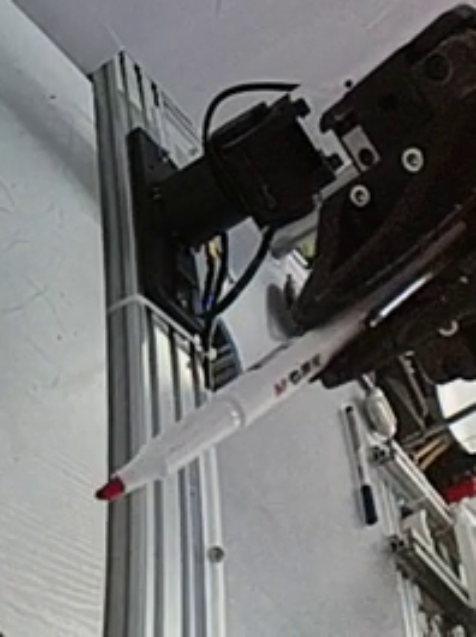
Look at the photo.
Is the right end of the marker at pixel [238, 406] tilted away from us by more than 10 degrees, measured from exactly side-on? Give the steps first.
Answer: Ends: right [372, 305]; left [97, 496]
Axis, left to right (right, down, forward): [0.71, -0.45, 0.54]
Result: yes
